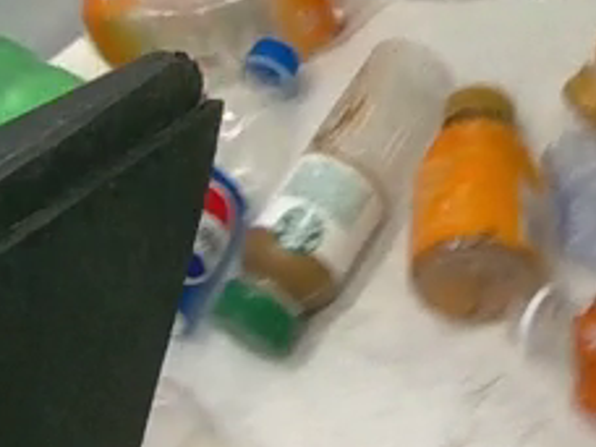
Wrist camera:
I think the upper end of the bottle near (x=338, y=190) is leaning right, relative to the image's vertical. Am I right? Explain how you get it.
Ends: upper (x=420, y=44); lower (x=250, y=348)
Result: Yes.
